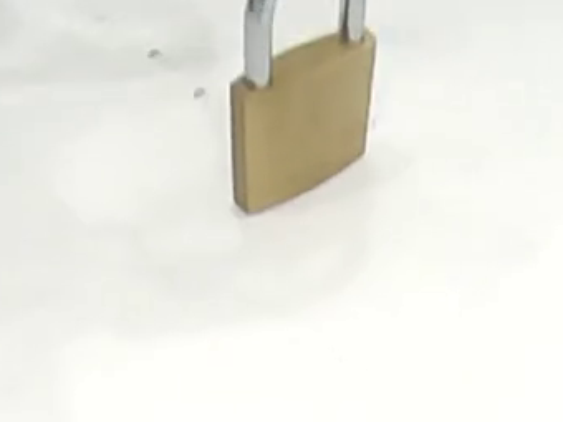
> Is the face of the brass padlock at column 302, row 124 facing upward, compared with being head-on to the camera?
no
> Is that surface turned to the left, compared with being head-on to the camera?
no
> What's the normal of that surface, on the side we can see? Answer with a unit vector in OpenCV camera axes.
x=0.57, y=0.44, z=-0.70
